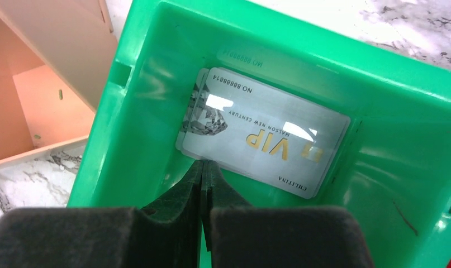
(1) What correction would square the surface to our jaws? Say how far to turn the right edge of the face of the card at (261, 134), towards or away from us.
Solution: turn it away from us by 7 deg
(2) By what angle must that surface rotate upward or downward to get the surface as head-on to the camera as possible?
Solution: turn it up by 5 deg
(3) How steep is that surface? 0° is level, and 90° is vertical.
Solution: 2 deg
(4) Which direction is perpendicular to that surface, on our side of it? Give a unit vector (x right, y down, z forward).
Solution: x=-0.07, y=0.09, z=-0.99
